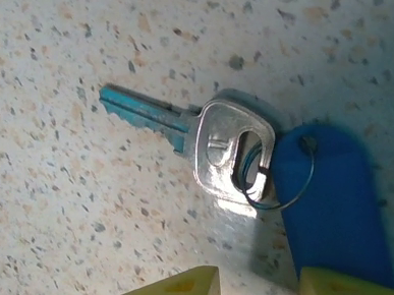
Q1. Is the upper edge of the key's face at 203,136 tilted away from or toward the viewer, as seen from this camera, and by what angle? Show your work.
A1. Normal (right, down, forward): (-0.57, 0.24, -0.79)
Result: 15° toward.

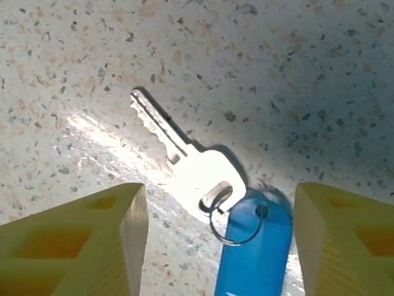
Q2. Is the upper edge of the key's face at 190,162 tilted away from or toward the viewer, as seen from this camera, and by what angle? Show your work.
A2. Normal (right, down, forward): (-0.31, 0.24, -0.92)
Result: 17° toward.

